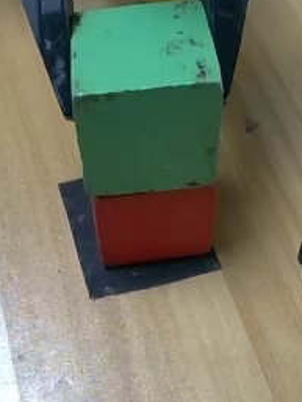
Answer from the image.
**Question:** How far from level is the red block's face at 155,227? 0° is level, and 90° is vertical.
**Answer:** 85°.

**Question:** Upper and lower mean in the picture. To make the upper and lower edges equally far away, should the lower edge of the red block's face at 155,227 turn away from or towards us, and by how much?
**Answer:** Turn it 53° towards us.

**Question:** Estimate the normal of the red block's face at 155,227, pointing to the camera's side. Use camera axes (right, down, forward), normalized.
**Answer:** [0.14, 0.76, -0.63]

